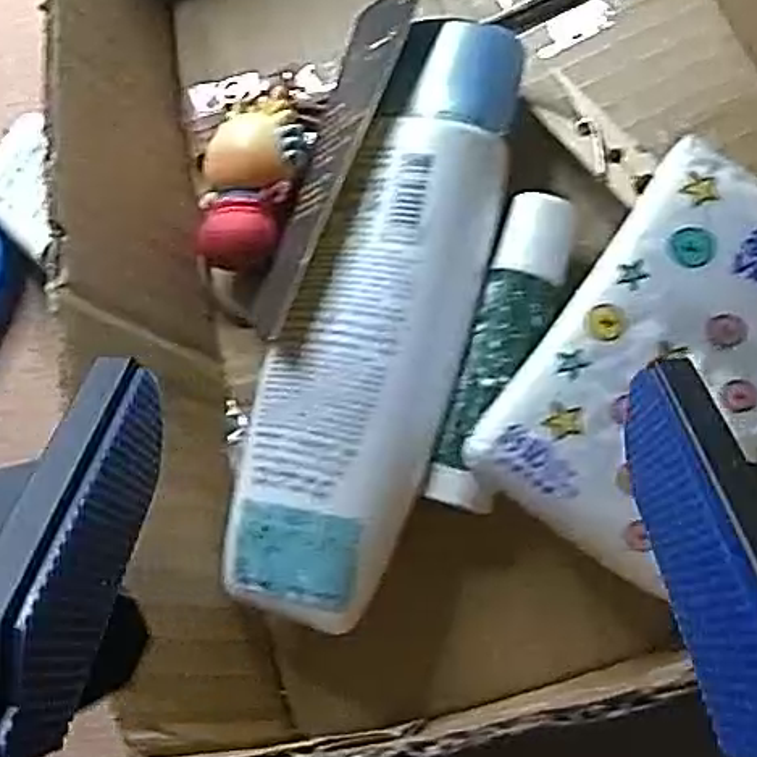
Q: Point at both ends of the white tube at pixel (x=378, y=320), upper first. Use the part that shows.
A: (x=475, y=21) and (x=277, y=616)
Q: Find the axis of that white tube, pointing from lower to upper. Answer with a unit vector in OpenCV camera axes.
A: x=0.31, y=-0.94, z=0.15
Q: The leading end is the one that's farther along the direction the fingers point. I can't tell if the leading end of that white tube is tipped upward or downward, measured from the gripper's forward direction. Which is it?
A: Upward.
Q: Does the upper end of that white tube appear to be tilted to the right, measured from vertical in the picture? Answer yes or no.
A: Yes.
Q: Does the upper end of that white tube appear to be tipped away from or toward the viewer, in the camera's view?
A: Away from the viewer.
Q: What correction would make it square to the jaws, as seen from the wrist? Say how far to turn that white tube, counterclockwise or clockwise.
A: Turn it 22 deg counterclockwise.
